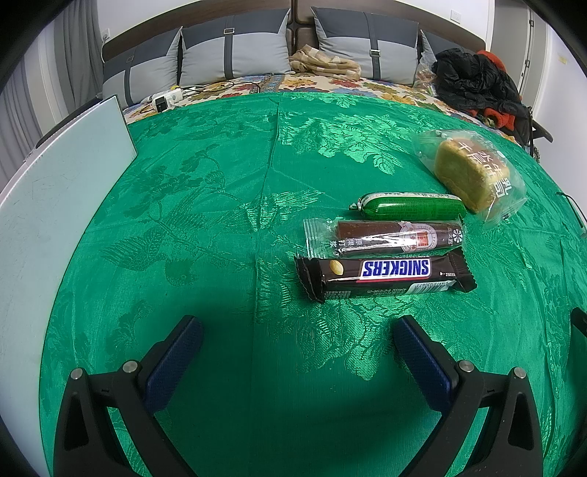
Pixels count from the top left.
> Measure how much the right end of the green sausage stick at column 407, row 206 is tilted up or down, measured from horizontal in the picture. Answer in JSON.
{"direction": "down", "degrees": 2}
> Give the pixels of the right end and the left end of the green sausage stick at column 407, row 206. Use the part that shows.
column 465, row 209 and column 349, row 206
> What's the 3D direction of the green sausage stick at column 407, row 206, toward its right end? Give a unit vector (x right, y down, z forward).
[1.00, -0.04, -0.03]
